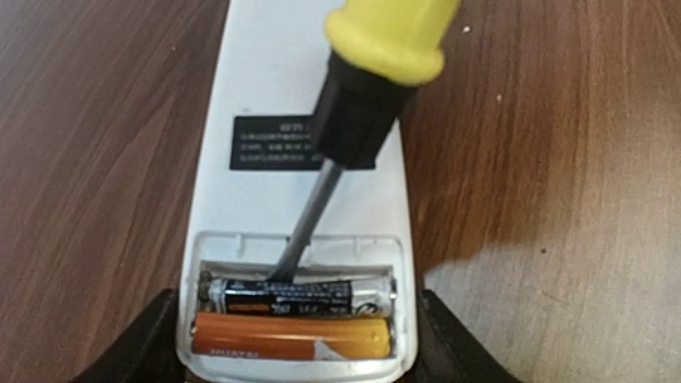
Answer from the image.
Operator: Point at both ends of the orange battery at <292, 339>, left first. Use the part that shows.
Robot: <194, 332> and <390, 338>
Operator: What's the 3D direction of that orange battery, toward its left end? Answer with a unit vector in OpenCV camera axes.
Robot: [-0.99, -0.03, -0.14]
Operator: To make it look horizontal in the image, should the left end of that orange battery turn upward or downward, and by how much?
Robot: Turn it down by 2°
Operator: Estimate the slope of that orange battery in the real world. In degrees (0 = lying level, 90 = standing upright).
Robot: 24°
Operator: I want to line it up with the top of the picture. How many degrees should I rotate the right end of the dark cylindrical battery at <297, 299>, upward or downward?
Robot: 0°
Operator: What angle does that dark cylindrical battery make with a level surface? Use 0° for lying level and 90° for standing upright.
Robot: 20°
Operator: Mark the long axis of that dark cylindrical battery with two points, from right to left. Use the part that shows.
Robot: <394, 296> and <200, 295>
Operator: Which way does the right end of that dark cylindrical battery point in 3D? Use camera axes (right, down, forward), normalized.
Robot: [1.00, -0.01, 0.07]
